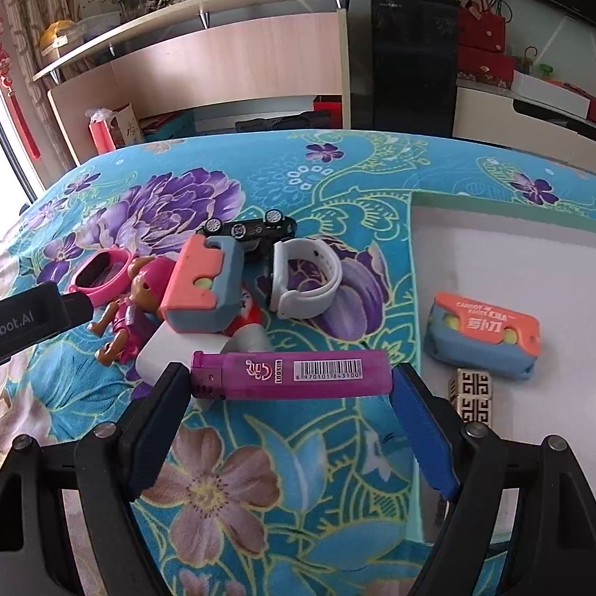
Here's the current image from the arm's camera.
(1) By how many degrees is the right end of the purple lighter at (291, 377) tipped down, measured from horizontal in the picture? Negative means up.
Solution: -2
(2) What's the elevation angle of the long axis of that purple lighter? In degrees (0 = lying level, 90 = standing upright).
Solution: 5 degrees
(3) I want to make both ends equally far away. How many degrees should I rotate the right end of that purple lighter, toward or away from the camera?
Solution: 0 degrees
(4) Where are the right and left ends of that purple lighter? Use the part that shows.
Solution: (391, 370) and (191, 376)
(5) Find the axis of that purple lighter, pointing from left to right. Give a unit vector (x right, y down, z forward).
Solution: x=1.00, y=-0.03, z=0.02
